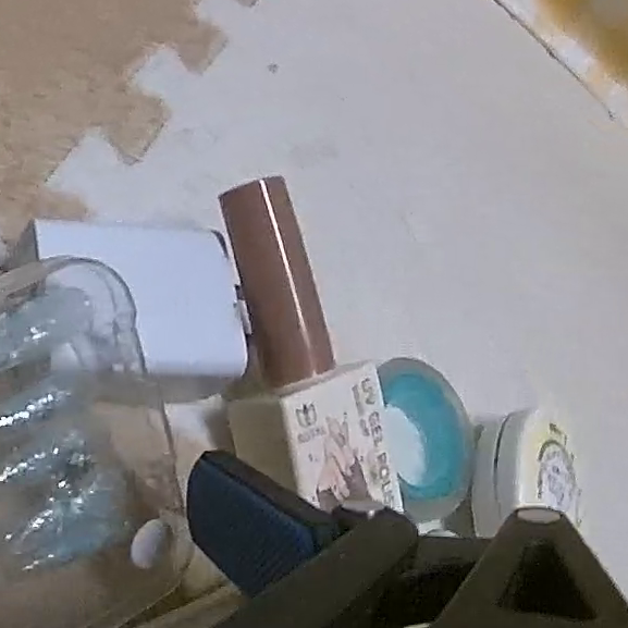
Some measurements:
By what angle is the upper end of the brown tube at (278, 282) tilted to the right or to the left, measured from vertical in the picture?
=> Left by 15°.
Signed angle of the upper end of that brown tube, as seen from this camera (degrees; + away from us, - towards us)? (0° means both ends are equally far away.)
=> 3
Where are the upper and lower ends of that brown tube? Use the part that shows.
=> (250, 182) and (302, 383)
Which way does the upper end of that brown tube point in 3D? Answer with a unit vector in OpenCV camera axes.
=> [-0.25, -0.97, 0.01]
